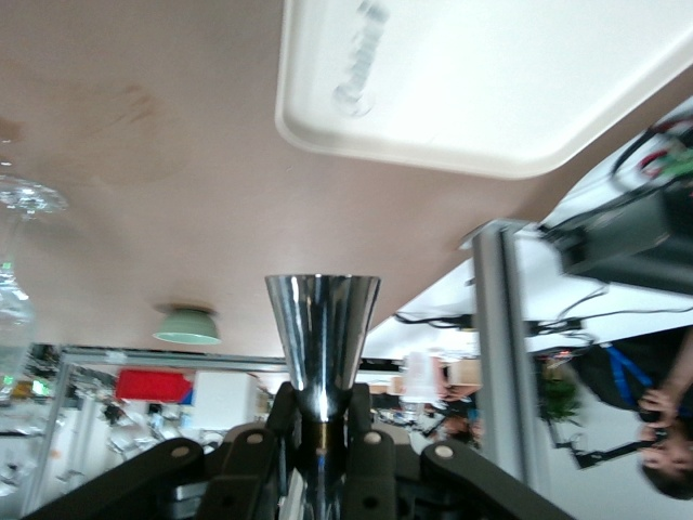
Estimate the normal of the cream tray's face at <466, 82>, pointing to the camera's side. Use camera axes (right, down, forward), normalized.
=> x=-0.02, y=0.94, z=-0.35
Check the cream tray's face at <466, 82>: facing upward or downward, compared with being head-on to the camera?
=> Downward
